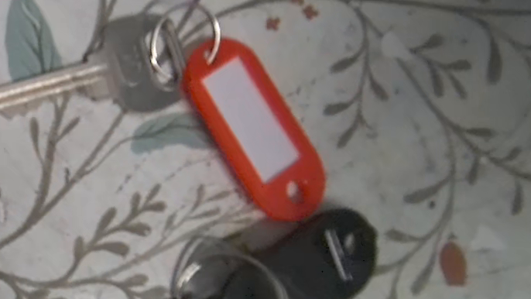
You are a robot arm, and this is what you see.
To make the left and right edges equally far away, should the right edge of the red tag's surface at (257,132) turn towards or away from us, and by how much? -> turn it towards us by 40°
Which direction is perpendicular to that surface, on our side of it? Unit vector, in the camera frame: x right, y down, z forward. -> x=0.64, y=-0.21, z=-0.74
